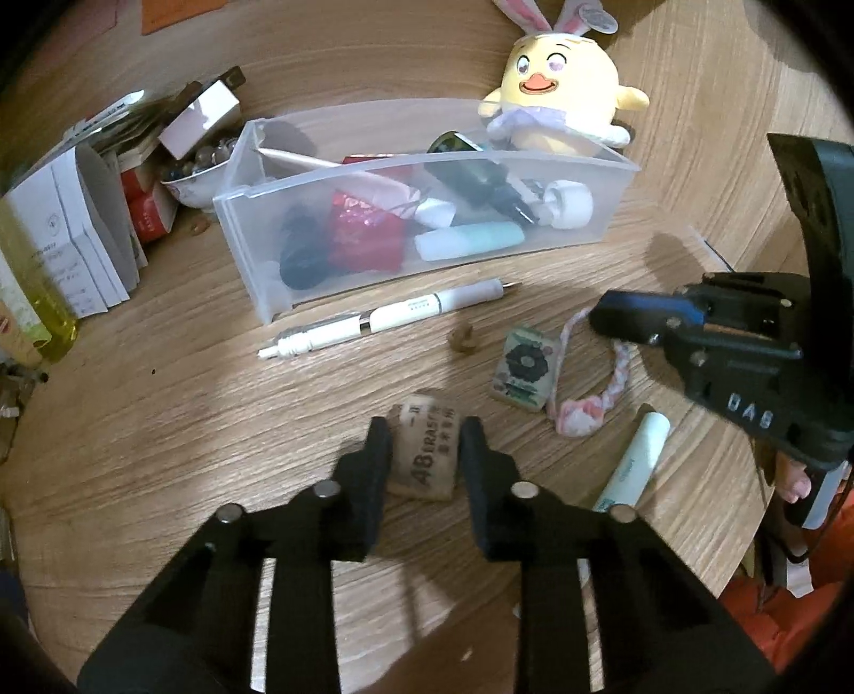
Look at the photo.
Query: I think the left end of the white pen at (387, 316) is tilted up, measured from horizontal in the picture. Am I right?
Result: No
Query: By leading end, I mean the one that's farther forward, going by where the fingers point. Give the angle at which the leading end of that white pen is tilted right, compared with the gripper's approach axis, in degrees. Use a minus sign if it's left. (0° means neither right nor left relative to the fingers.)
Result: 72
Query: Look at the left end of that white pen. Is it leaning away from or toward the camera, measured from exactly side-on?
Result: Toward
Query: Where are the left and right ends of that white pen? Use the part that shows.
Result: (257, 354) and (518, 283)
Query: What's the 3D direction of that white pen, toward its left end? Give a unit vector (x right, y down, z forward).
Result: (-0.93, 0.27, -0.24)
